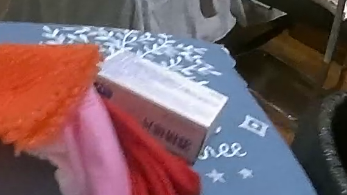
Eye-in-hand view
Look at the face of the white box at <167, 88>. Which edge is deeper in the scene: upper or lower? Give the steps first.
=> Normal (right, down, forward): [0.27, -0.83, -0.49]
Result: upper
